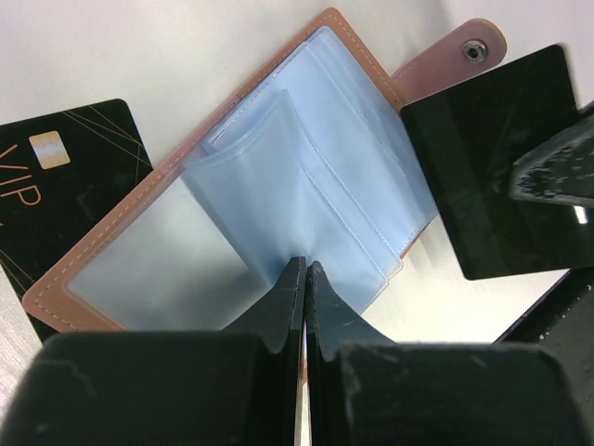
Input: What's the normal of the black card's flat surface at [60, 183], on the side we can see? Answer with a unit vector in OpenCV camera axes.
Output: x=0.40, y=0.05, z=-0.92
